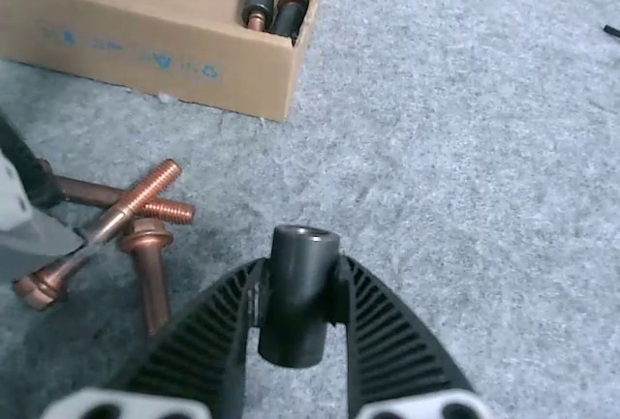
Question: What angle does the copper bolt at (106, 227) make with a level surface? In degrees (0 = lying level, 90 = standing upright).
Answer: 7°.

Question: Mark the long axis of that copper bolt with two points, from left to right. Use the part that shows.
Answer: (29, 304) and (174, 162)

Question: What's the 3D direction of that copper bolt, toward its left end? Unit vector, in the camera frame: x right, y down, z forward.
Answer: (-0.59, 0.74, -0.34)

